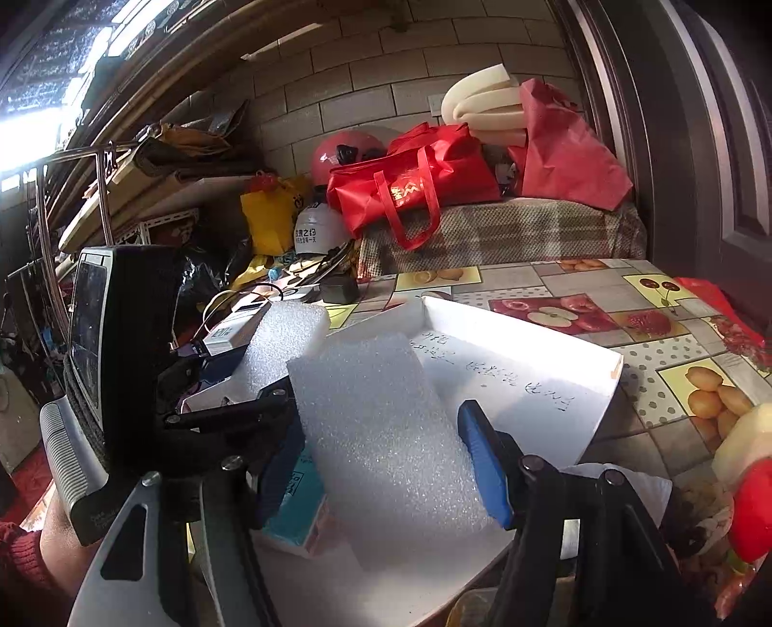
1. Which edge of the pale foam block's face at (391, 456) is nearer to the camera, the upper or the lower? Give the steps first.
Normal (right, down, forward): x=-0.04, y=-0.68, z=-0.73
Result: Lower.
